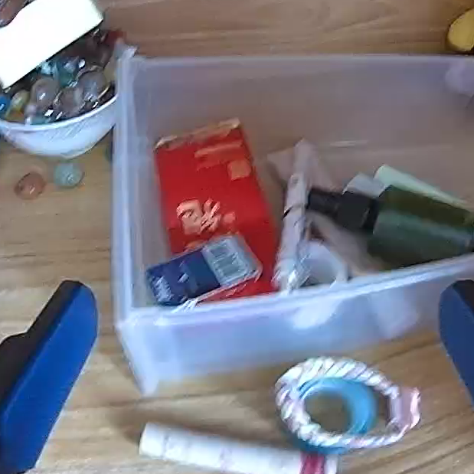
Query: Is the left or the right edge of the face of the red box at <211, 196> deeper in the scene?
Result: The left edge
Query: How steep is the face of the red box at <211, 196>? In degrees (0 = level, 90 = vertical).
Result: 19 degrees
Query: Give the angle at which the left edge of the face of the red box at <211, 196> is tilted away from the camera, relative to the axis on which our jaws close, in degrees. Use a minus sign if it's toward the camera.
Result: 6
